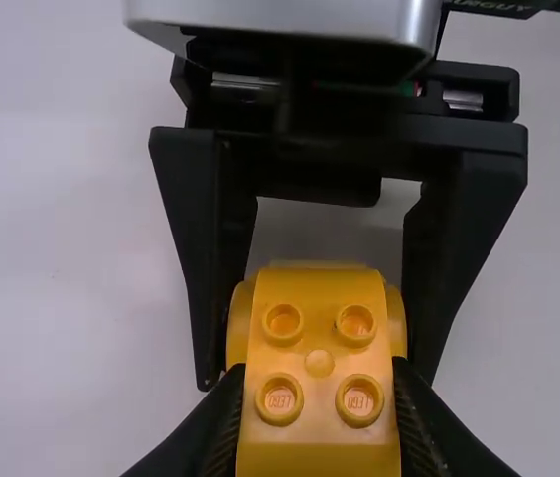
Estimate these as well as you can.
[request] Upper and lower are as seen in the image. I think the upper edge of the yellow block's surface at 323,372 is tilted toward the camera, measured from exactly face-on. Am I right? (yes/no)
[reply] No.
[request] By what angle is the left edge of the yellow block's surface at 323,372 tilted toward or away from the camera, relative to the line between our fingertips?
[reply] 2 deg toward.
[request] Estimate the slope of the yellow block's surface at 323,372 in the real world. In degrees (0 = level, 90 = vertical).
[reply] 3 deg.
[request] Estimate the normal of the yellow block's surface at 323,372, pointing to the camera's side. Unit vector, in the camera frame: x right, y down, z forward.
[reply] (-0.05, -0.53, -0.84)
